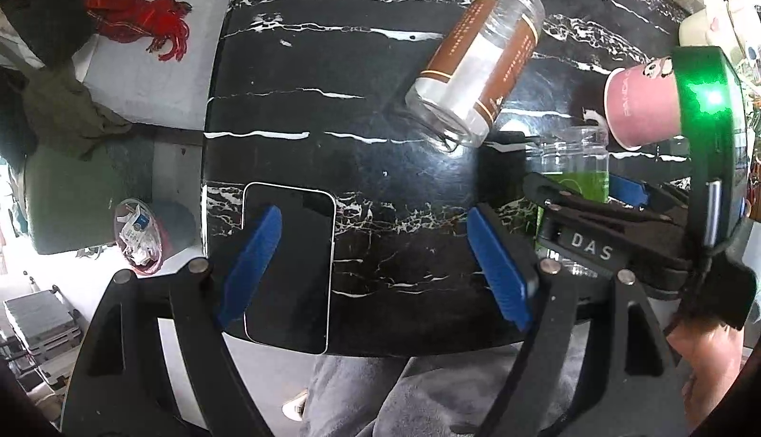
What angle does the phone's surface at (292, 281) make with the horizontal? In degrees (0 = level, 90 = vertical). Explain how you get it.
Normal (right, down, forward): [0.06, 0.22, -0.97]
Up: [0.04, 0.19, -0.98]
Result: 2°.
